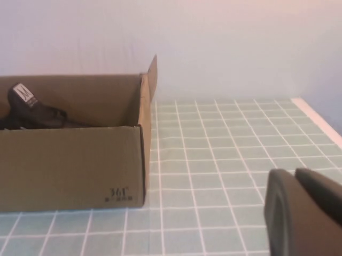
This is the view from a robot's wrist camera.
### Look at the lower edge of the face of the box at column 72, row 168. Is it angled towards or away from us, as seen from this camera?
away

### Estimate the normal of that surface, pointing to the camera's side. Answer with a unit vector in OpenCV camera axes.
(0.08, 0.55, -0.83)

